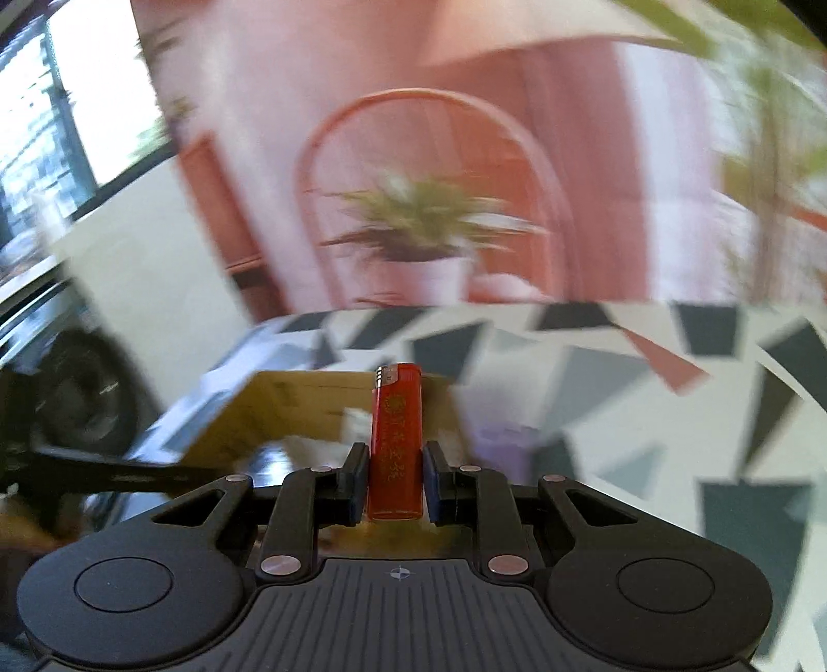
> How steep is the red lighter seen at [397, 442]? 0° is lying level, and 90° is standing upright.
17 degrees.
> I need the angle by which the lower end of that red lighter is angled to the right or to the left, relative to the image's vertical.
Left by 4 degrees.
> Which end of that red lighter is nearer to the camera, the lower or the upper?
Lower.
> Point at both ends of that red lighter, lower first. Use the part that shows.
[391, 521] and [402, 363]
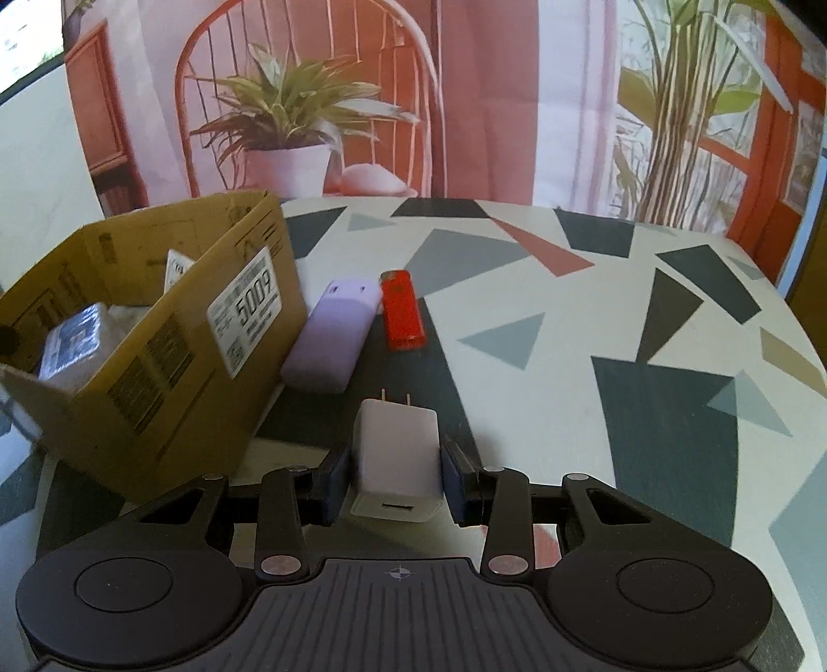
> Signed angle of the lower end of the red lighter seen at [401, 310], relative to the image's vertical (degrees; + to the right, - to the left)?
10
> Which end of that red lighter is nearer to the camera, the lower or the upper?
Lower.
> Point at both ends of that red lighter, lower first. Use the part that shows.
[408, 350] and [393, 270]
